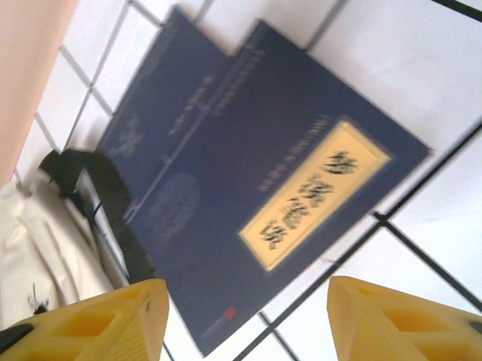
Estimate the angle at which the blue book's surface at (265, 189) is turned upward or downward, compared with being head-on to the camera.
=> 2 deg upward
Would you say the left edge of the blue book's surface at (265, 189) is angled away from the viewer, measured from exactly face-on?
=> Yep
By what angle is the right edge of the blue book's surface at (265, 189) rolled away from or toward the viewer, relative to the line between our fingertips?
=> 33 deg toward the viewer
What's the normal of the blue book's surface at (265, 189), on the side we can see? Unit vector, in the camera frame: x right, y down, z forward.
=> [-0.55, -0.05, -0.83]
